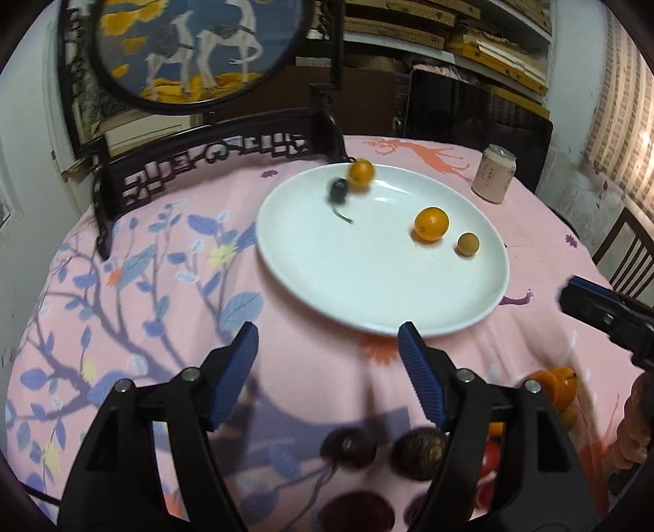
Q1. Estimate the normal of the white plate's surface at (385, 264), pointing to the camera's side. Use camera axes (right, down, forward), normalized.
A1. (0.06, -0.68, -0.74)

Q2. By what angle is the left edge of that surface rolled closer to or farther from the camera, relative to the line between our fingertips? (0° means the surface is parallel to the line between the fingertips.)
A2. closer by 2°

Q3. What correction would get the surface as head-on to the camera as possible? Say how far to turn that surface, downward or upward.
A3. turn it down by 44°

